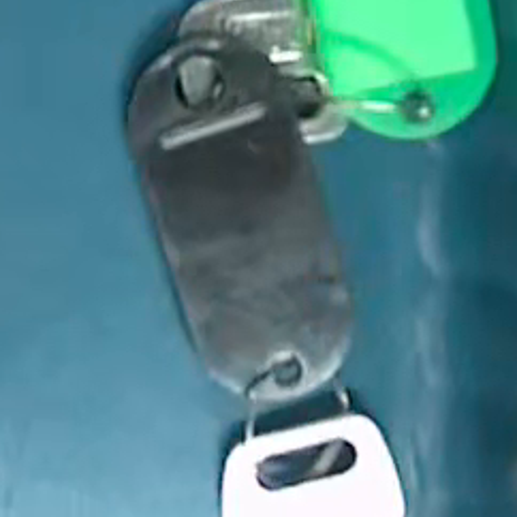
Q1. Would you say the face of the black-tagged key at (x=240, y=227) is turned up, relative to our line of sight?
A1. No

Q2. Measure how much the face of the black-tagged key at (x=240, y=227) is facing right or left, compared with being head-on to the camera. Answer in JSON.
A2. {"direction": "right", "degrees": 12}

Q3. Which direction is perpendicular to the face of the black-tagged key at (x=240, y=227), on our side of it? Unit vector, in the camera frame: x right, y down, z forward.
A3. [0.21, 0.27, -0.94]

